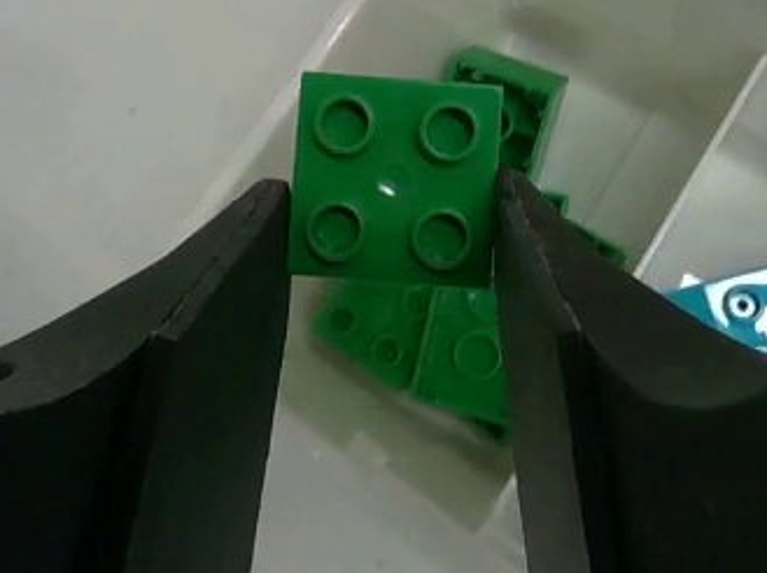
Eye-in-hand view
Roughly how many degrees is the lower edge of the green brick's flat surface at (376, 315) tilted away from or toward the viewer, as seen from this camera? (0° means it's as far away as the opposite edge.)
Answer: 7 degrees toward the viewer
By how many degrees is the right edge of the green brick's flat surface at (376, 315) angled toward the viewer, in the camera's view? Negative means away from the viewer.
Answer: 15
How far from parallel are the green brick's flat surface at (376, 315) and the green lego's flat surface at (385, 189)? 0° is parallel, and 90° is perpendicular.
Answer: 18 degrees
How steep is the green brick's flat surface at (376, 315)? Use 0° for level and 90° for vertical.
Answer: 4 degrees
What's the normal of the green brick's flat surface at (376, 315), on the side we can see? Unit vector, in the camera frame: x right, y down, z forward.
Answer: (-0.25, -0.15, -0.96)
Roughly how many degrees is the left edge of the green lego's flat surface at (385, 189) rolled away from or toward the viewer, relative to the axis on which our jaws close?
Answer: 0 degrees
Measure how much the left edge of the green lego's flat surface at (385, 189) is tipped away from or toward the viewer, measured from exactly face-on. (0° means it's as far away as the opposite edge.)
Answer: 3 degrees away from the viewer
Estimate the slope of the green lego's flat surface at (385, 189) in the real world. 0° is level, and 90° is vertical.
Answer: 14 degrees
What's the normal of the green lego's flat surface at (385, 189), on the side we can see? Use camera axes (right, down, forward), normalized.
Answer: (-0.06, 0.10, -0.99)
